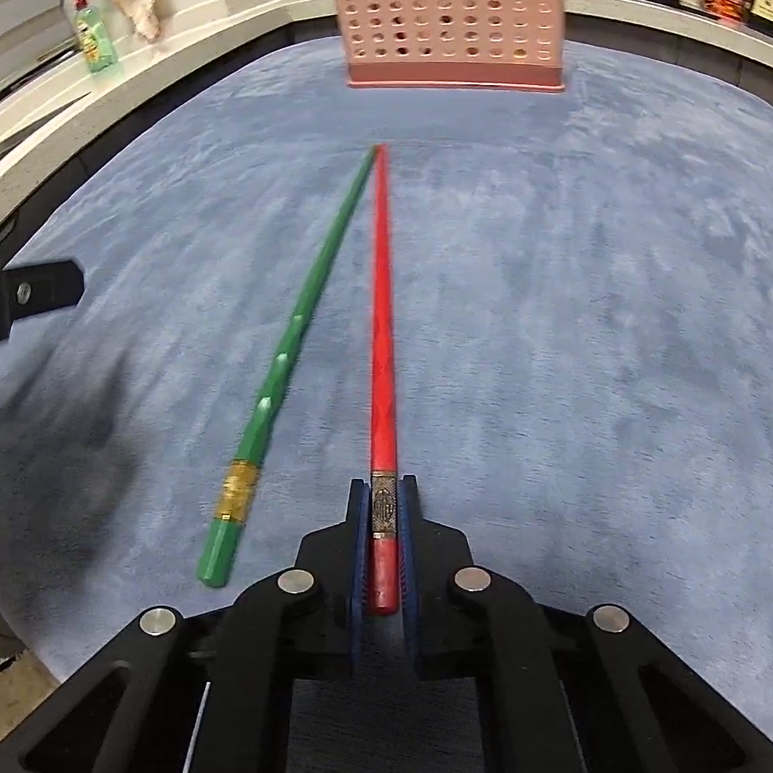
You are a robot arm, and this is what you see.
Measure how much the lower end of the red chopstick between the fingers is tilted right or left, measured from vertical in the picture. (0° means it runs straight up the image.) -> 0°.
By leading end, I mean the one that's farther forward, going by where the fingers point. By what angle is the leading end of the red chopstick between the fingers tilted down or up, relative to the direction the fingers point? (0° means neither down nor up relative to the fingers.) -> Up by 41°.
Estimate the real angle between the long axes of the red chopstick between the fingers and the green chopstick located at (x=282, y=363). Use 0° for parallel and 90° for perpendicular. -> 11°.
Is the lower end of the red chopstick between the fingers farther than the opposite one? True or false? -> False.
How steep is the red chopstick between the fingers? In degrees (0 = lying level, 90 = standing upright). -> 1°.
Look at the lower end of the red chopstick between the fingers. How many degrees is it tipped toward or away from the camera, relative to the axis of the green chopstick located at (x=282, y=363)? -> Toward the camera by 3°.
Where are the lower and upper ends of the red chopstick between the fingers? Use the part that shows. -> (x=384, y=614) and (x=382, y=144)
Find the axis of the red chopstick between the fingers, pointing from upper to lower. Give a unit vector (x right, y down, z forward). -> x=0.01, y=0.83, z=-0.56
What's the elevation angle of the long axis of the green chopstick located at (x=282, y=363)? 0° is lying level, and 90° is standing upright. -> 0°.
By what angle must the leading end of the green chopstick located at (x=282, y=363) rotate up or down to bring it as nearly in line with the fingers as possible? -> Turn it down by 43°.
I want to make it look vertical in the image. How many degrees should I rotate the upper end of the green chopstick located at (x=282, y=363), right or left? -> Turn it left by 21°.
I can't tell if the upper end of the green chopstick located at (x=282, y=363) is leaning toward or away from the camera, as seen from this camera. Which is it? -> Away from the camera.
